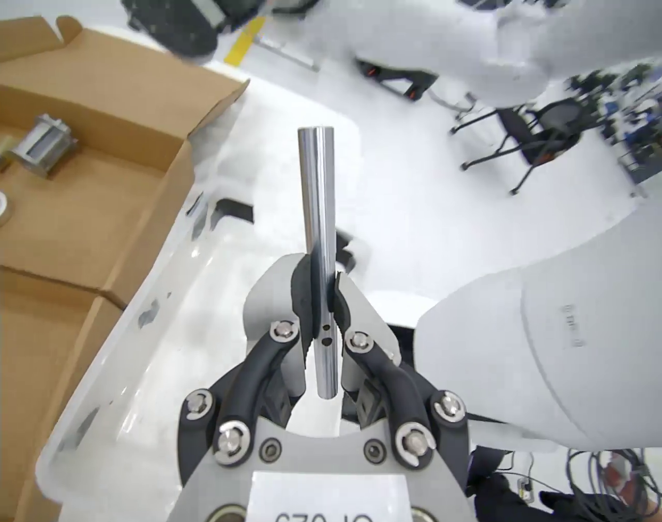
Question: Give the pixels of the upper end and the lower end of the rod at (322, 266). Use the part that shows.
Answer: (316, 126) and (328, 399)

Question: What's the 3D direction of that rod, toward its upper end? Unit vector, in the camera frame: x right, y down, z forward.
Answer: (-0.03, -0.96, -0.29)

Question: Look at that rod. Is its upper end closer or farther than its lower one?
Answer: Closer.

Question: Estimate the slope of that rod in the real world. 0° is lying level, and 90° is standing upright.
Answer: 41 deg.

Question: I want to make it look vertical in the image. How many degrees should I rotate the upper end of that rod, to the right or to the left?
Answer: Turn it 3 deg to the right.

